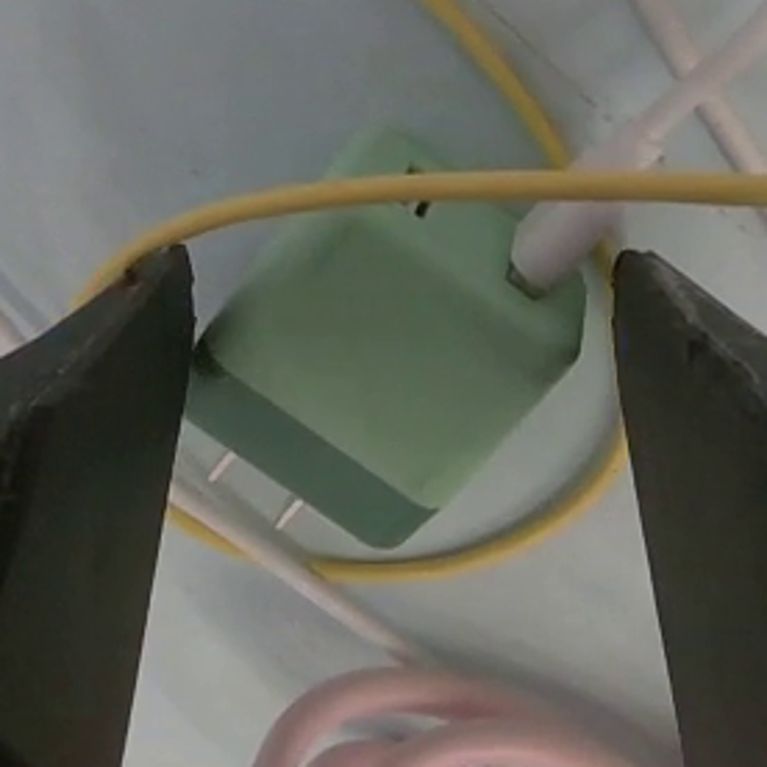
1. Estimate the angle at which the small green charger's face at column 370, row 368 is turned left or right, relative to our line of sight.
15° left.
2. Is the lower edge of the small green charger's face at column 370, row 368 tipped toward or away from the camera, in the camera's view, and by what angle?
31° away.
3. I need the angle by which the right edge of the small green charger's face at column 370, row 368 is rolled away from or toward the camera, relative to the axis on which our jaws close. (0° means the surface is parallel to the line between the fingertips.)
11° toward.
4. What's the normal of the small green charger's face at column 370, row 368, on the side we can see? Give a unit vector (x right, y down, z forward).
[-0.21, 0.51, -0.83]
